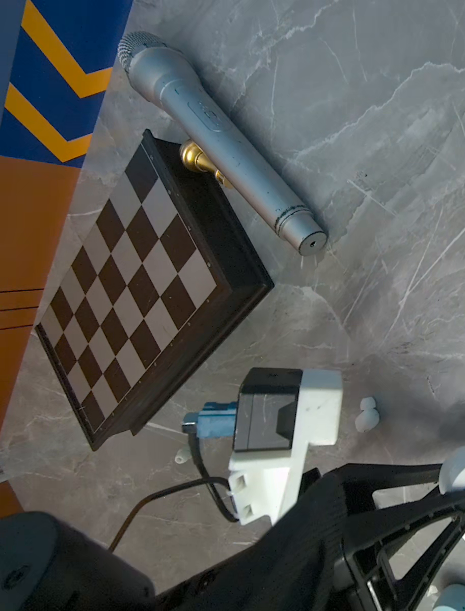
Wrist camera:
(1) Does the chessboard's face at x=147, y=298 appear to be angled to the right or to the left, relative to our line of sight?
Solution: Left
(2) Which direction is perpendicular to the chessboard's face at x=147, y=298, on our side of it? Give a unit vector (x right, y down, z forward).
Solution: [-0.82, 0.15, -0.55]
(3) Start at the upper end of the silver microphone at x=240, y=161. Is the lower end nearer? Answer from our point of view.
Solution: Yes
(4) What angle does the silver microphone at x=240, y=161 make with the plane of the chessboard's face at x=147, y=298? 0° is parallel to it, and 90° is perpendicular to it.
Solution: 3 deg
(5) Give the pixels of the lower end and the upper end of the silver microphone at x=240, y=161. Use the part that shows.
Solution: x=317, y=252 and x=129, y=32
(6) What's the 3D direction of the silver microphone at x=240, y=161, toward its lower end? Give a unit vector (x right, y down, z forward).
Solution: [0.51, 0.72, -0.47]
